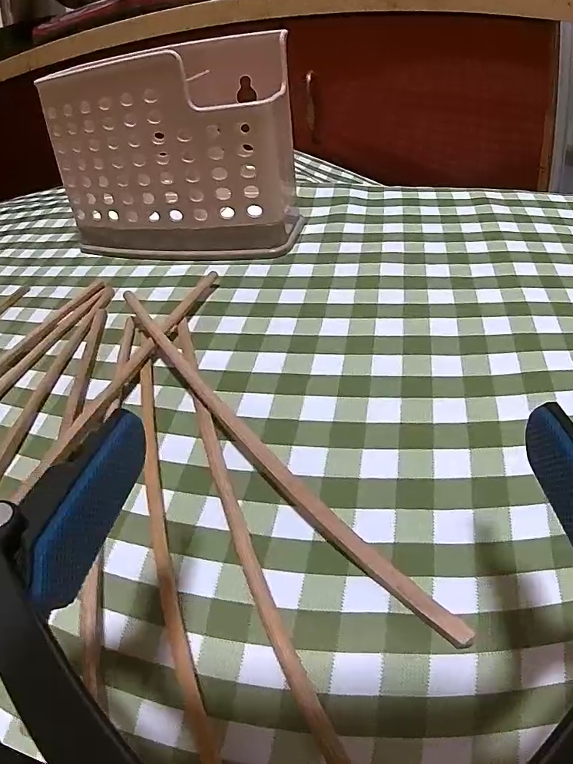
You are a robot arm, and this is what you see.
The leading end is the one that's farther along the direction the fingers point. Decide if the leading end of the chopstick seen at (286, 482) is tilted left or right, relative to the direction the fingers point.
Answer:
left
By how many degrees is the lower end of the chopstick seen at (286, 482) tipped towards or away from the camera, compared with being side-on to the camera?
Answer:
35 deg towards the camera
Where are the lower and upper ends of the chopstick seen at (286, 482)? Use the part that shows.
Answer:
(470, 644) and (124, 294)
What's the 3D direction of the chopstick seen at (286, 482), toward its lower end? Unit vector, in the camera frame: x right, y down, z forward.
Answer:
(0.61, 0.55, -0.57)
